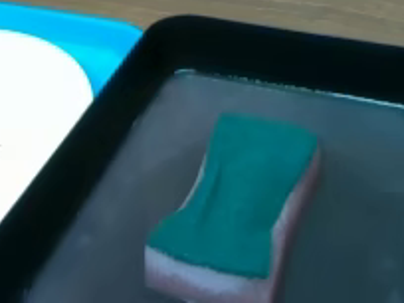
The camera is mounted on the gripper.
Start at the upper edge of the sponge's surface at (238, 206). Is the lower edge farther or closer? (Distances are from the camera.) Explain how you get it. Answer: Normal (right, down, forward): (-0.06, -0.72, -0.70)
Result: closer
